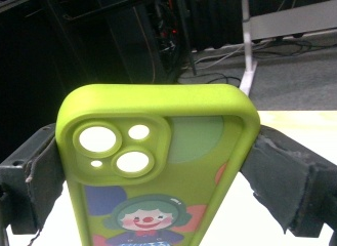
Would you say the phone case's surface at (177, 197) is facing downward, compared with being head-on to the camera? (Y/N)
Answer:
Y
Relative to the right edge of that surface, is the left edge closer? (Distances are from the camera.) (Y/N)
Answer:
Y
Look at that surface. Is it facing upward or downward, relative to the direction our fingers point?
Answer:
down
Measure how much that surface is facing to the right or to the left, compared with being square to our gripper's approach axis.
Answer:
4° right
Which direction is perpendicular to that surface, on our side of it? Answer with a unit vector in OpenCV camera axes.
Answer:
[0.20, 0.57, -0.80]
